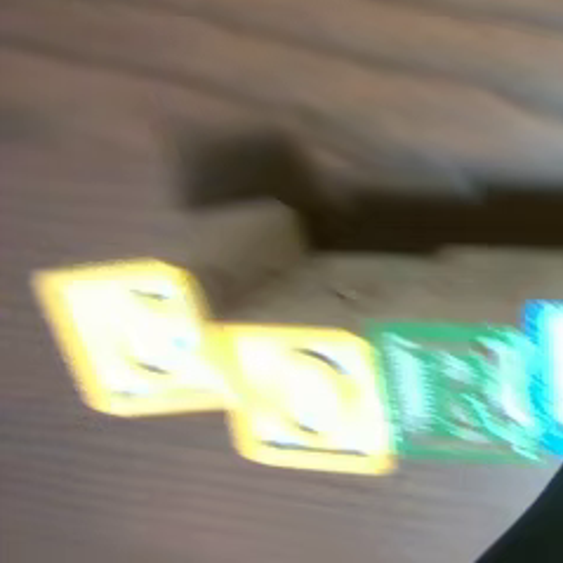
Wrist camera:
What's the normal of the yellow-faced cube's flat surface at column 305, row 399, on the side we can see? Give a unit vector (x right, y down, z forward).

[-0.59, 0.42, -0.69]

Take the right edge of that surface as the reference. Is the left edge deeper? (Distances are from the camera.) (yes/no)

Yes.

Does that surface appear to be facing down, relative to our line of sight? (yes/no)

Yes.

